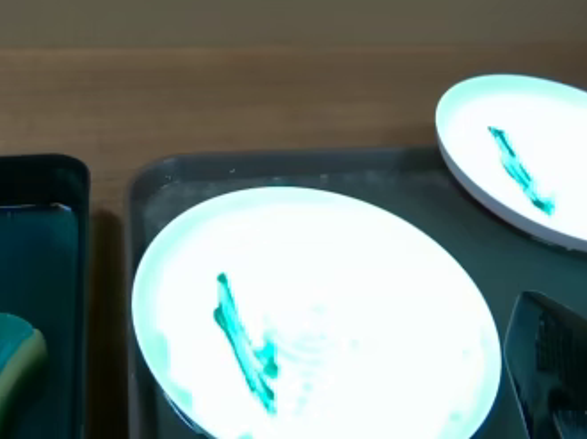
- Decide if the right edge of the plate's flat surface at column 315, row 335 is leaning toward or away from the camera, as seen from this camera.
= away
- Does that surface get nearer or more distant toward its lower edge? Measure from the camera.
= nearer
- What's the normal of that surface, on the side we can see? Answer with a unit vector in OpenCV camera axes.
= (0.14, -0.75, -0.65)
